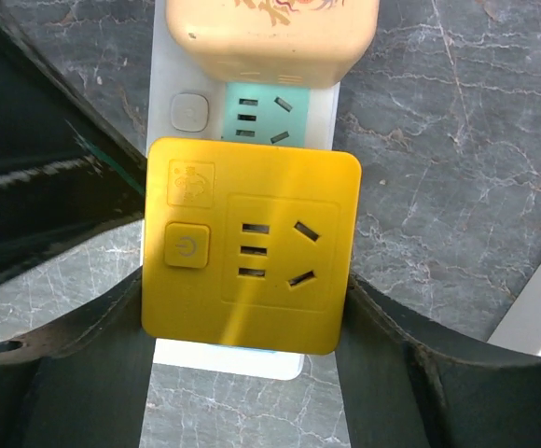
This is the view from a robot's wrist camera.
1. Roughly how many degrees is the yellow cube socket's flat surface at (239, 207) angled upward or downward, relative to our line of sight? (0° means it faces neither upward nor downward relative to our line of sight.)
Down by 6°
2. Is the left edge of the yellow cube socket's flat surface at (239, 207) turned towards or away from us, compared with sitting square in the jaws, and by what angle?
Away by 2°
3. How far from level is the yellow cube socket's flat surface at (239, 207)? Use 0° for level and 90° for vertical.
3°
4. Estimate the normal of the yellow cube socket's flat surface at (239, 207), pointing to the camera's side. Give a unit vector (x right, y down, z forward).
[0.02, 0.15, -0.99]
